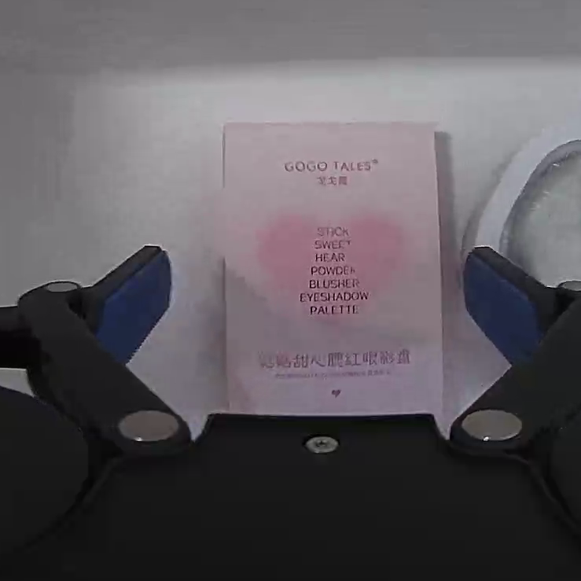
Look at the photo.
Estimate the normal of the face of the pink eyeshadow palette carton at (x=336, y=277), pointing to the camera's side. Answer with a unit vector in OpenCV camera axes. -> [0.04, 0.14, -0.99]
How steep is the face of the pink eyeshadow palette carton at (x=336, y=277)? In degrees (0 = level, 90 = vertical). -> 1 degree.
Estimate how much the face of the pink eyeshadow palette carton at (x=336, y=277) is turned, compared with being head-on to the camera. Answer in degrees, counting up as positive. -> -7
